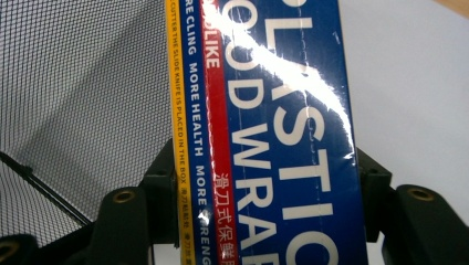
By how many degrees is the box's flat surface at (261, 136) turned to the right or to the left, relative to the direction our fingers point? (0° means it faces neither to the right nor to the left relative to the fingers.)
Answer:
1° right.
